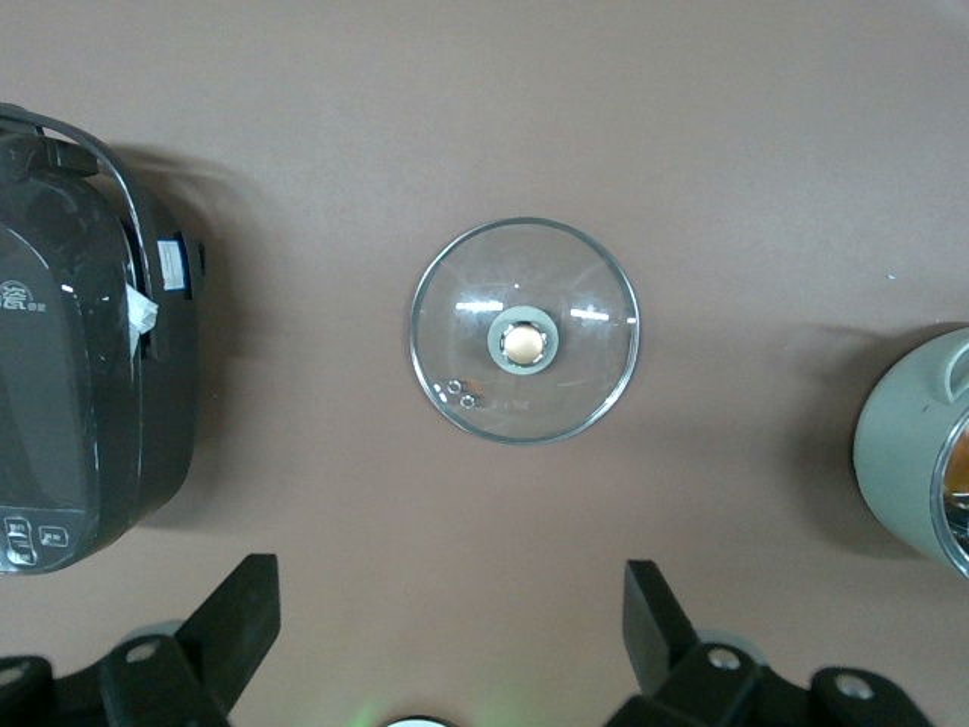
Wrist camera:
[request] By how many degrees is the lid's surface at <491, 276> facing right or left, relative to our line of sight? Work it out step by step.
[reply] Normal (right, down, forward): (-0.04, 0.17, -0.98)
Result: left by 2°
